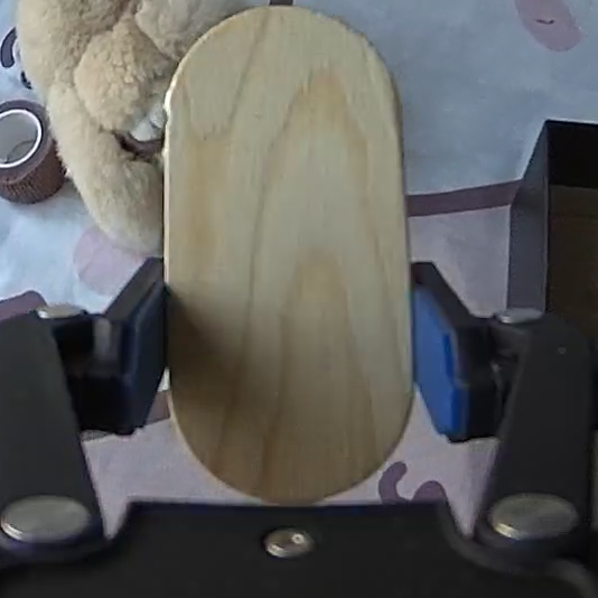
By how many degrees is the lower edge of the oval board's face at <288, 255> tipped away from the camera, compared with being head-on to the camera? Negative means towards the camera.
-3
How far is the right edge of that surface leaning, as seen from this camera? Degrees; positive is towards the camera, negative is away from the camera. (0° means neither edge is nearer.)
1
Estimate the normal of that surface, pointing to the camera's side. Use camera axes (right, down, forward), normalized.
x=0.00, y=0.00, z=-1.00
